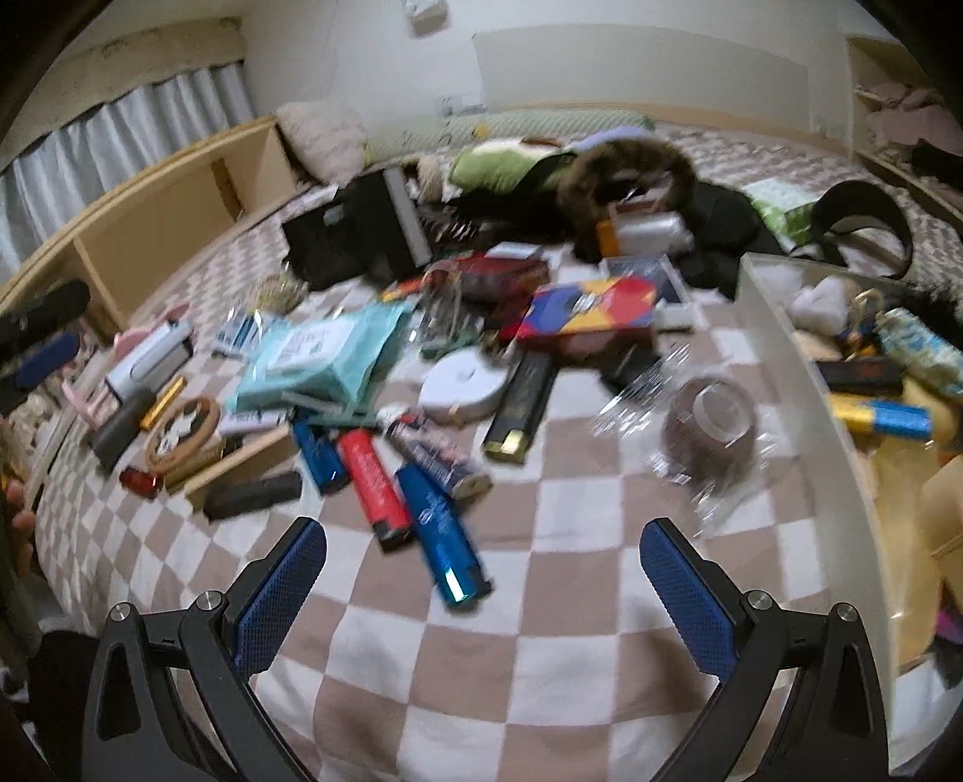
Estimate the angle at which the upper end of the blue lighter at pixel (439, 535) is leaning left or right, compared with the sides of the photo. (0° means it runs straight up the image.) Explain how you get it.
Ends: upper (410, 461); lower (472, 608)
Result: left by 23°
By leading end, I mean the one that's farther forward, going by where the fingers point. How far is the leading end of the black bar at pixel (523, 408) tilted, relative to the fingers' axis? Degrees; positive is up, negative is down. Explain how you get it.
Ends: upper (545, 350); lower (500, 465)
Axis, lower to upper (right, down, forward): x=0.35, y=-0.71, z=0.61
Fingers: x=0.01, y=-0.19, z=0.98
Result: 38
